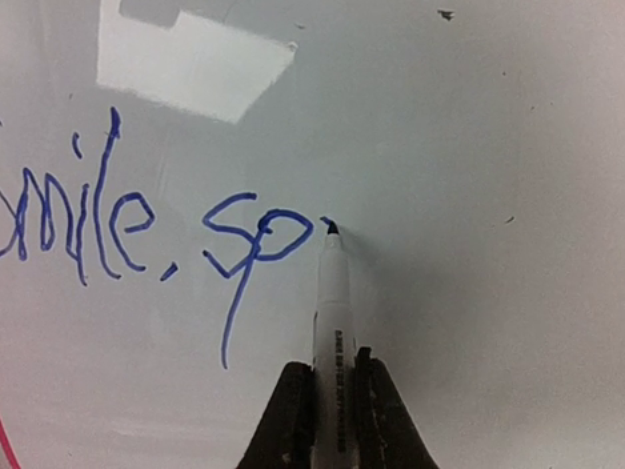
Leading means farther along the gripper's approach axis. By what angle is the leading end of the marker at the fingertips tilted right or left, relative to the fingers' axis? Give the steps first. Ends: upper (332,221); lower (335,468)
Axis, lower to upper (right, down, forward): [0.04, -0.48, 0.88]
Fingers: [0.03, -0.60, 0.80]
Result: 0°
